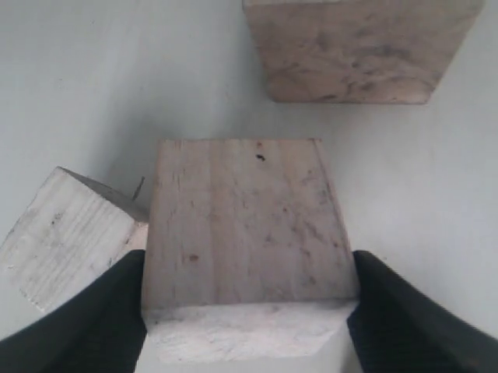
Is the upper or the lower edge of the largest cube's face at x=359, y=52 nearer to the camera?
the upper edge
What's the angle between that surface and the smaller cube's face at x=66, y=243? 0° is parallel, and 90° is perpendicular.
87°
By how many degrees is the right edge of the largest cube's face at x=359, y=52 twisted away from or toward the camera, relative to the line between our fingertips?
6° toward the camera
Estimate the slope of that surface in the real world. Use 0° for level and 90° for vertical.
89°
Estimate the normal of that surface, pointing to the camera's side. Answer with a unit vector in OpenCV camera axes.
x=-0.11, y=0.97, z=-0.21
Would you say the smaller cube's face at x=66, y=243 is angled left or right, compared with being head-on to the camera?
left
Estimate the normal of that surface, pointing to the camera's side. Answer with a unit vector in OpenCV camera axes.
x=-0.19, y=-0.17, z=-0.97
